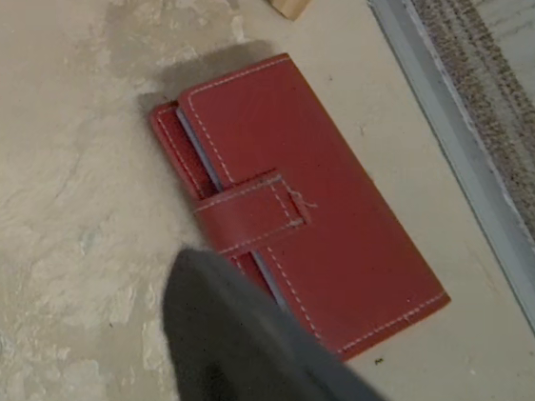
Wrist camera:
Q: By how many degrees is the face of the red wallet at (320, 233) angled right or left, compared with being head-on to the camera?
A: 37° right
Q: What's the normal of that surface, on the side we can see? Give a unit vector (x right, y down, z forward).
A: [0.55, -0.23, -0.80]
